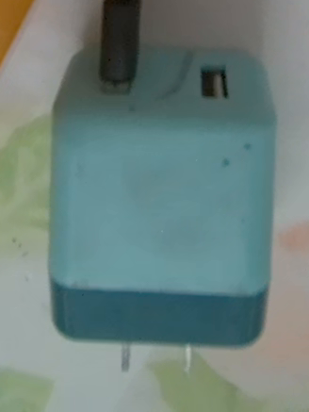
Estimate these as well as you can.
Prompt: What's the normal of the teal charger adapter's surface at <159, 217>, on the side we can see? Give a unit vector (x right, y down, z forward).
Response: (-0.09, 0.53, -0.85)

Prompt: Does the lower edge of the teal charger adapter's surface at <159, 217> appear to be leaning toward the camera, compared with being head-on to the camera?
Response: no

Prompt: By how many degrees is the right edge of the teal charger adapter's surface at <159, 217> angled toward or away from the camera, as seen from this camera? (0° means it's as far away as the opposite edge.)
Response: 6 deg toward the camera

